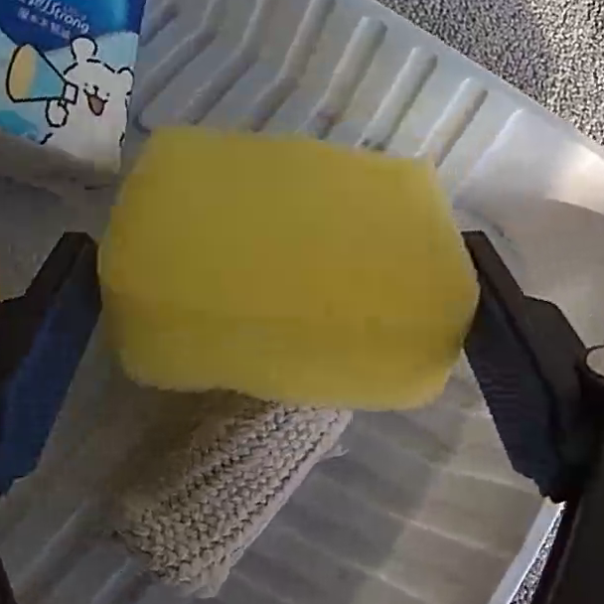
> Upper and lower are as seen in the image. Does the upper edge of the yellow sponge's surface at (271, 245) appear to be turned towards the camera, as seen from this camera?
No.
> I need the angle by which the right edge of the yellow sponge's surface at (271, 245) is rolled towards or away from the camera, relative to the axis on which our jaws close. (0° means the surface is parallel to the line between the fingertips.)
1 degree away from the camera.
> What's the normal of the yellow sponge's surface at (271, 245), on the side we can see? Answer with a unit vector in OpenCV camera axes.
x=0.06, y=-0.66, z=-0.75
